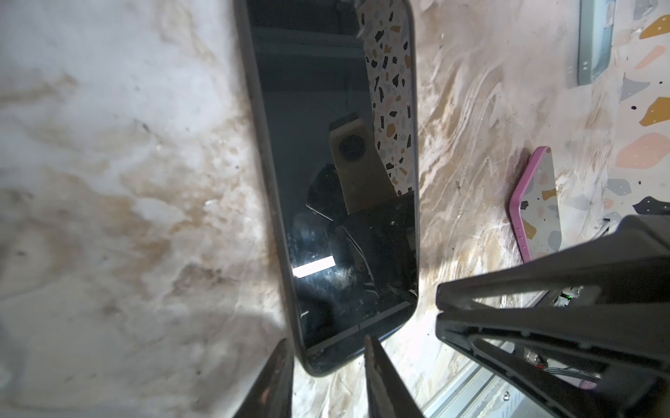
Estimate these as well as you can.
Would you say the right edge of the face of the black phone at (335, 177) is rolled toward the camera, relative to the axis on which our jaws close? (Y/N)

N

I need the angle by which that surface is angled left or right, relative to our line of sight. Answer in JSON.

{"direction": "right", "degrees": 32}

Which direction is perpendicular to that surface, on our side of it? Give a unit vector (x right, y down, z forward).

(0.54, 0.09, -0.84)

